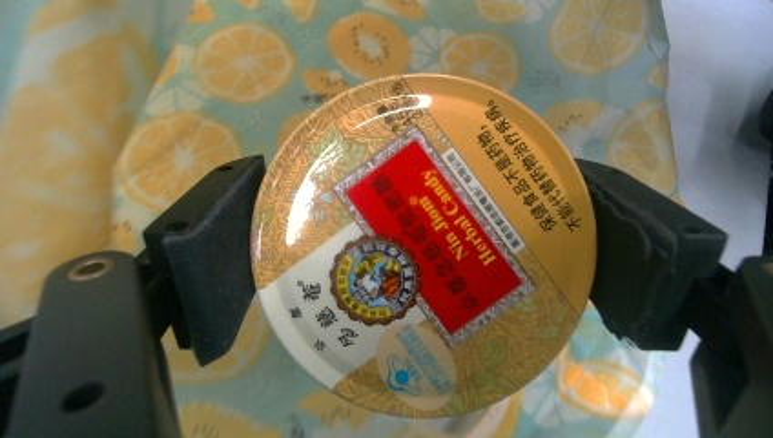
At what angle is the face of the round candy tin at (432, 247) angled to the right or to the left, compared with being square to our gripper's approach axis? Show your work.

Normal (right, down, forward): (-0.02, 0.00, -1.00)
Fingers: (0.00, -0.30, 0.95)
Result: 1° to the left.

